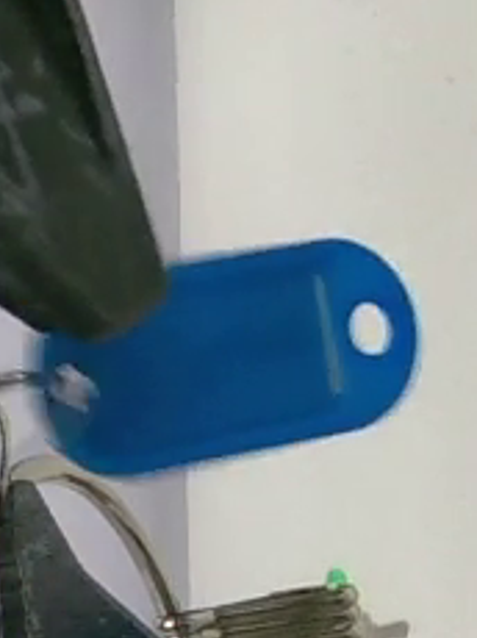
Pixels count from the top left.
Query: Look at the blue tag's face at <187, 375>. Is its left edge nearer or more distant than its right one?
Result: Nearer.
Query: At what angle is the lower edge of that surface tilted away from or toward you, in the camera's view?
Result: 4° toward me.
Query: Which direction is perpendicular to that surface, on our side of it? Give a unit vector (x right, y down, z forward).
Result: [0.52, -0.11, -0.85]
